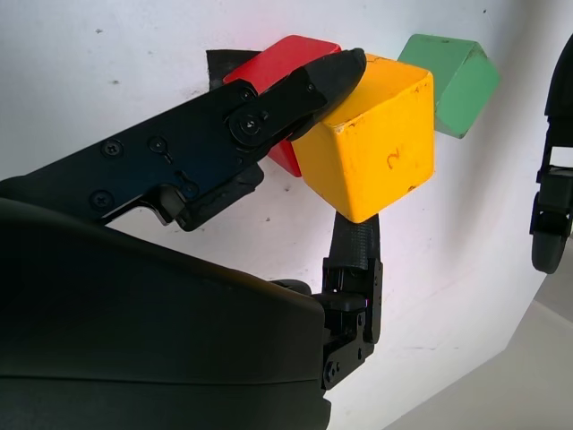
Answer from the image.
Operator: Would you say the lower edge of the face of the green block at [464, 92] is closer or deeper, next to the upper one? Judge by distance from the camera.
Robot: deeper
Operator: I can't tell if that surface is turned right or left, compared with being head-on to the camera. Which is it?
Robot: right
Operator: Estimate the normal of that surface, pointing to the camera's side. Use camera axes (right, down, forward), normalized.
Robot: x=0.47, y=0.50, z=-0.73
